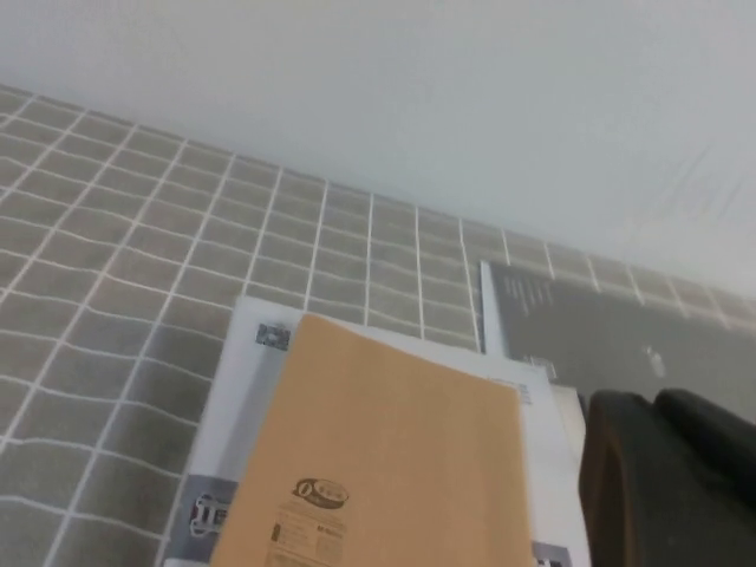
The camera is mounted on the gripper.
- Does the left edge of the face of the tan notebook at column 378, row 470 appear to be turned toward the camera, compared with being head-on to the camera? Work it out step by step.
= Normal (right, down, forward): (0.34, -0.78, -0.52)
Result: Yes
